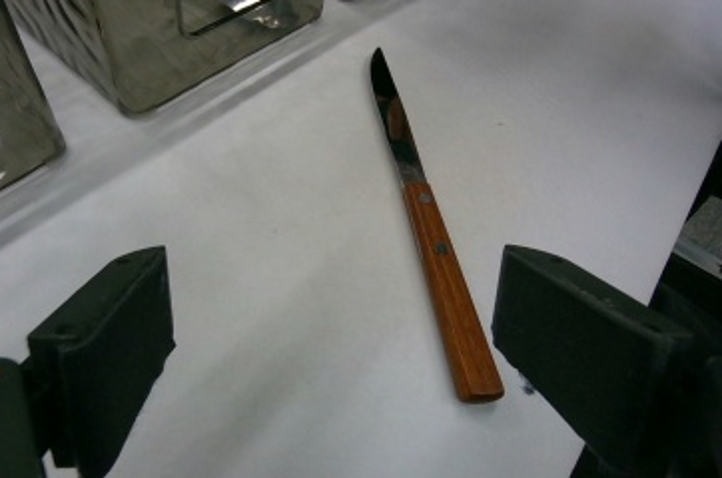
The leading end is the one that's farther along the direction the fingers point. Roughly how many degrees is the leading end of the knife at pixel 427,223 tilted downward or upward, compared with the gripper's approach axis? 39 degrees up
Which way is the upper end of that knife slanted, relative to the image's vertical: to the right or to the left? Left
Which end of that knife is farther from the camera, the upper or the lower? Upper
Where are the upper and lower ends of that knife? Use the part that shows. 371,51 and 483,401
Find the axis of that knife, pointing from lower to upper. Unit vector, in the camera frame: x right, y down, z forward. x=-0.17, y=-0.83, z=0.54
